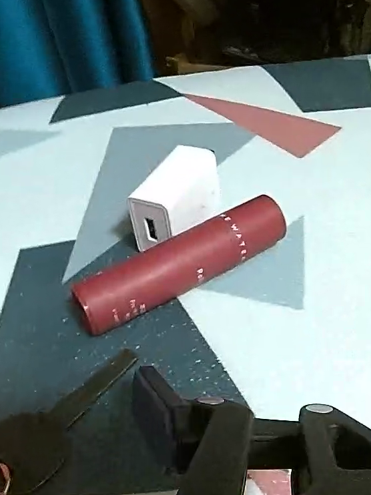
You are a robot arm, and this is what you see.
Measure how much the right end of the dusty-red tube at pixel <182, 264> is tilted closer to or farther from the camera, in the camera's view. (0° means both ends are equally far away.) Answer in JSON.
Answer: {"direction": "farther", "degrees": 18}
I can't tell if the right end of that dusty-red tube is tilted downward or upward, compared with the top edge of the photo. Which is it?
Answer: Up
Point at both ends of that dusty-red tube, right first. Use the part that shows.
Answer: <282, 213> and <80, 313>
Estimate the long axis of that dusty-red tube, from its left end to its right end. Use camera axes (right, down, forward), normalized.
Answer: [0.85, -0.41, 0.31]
